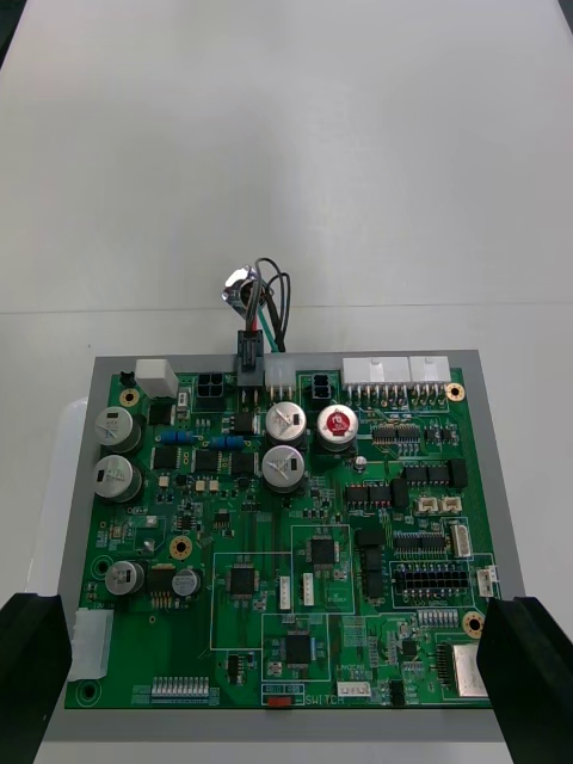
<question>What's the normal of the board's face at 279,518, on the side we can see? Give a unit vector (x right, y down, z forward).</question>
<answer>[-0.02, -0.39, -0.92]</answer>
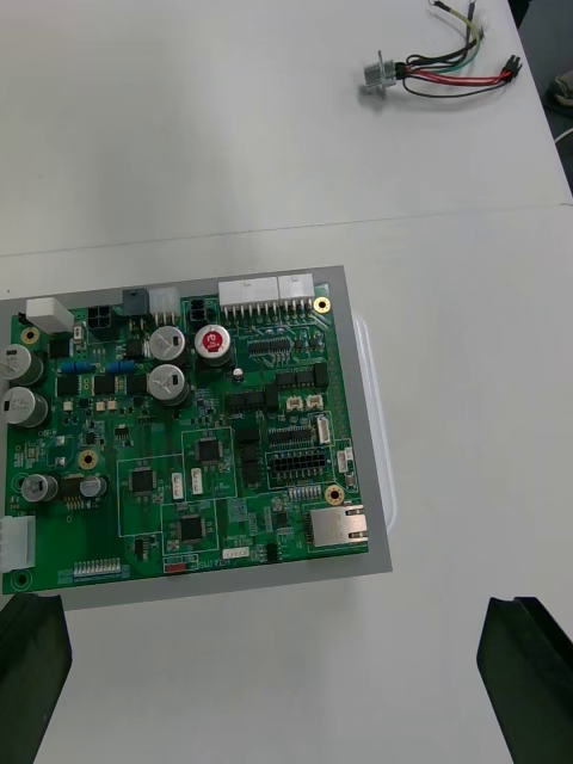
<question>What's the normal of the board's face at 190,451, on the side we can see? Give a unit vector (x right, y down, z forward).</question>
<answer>[0.02, -0.24, -0.97]</answer>
